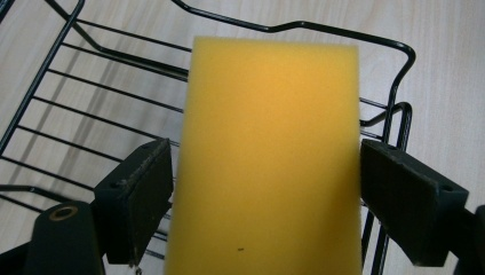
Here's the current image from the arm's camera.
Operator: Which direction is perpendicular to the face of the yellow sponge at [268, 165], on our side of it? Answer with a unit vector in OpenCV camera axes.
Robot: x=0.01, y=-0.20, z=-0.98
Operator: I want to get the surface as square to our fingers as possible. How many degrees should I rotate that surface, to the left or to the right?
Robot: 0°
